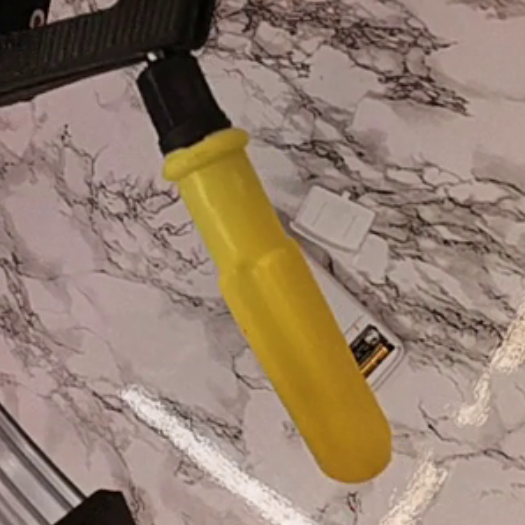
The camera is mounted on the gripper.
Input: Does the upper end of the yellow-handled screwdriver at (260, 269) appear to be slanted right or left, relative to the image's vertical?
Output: left
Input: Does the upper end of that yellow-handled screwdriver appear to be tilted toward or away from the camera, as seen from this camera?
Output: toward the camera
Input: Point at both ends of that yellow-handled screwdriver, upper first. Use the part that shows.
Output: (162, 54) and (369, 479)
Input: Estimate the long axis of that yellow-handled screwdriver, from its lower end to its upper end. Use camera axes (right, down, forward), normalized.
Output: x=-0.43, y=-0.89, z=-0.12
